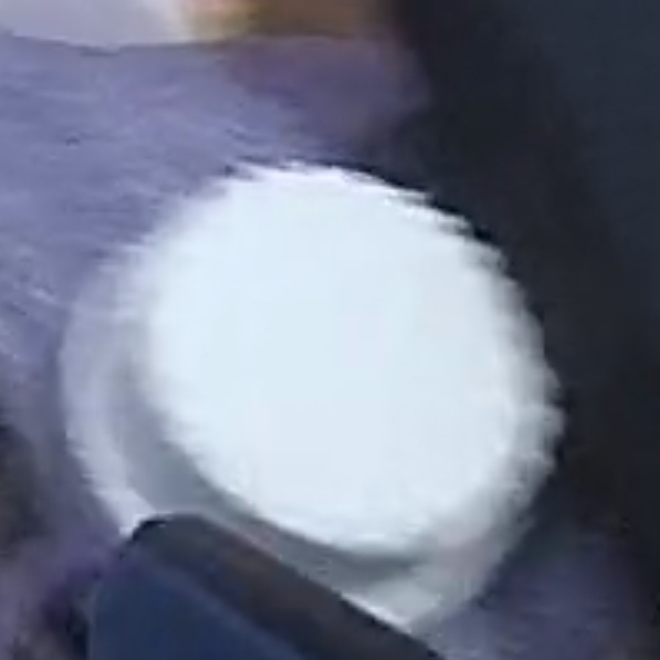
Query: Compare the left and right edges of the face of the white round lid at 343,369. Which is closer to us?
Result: The left edge.
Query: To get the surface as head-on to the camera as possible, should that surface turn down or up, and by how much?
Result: Turn it down by 29 degrees.
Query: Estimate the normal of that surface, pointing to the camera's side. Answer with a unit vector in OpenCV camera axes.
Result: (0.30, -0.48, -0.83)
